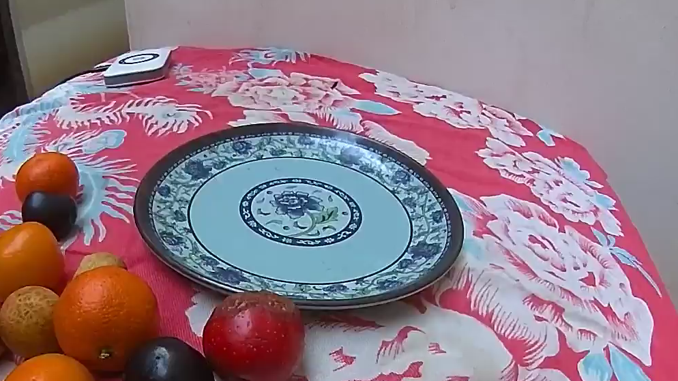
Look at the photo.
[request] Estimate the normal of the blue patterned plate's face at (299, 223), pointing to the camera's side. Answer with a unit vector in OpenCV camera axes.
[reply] (0.14, -0.84, -0.52)
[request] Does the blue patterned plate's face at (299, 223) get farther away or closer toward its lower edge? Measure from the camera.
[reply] Closer.
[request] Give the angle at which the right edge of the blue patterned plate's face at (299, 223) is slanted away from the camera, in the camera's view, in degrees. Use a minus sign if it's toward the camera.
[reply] 8
